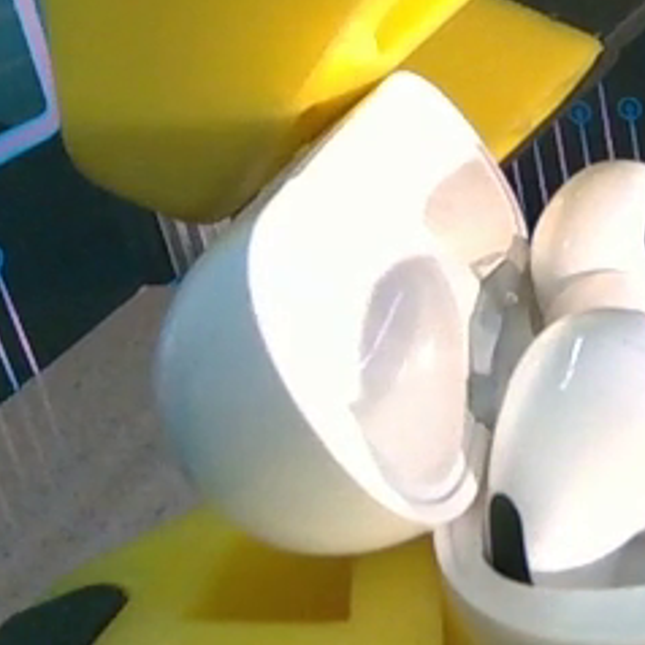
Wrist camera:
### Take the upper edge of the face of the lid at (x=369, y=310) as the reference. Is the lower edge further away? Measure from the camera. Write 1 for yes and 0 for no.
0

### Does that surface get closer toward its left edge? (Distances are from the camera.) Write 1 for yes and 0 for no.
1

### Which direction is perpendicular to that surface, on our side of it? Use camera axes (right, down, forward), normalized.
x=0.69, y=-0.51, z=-0.51

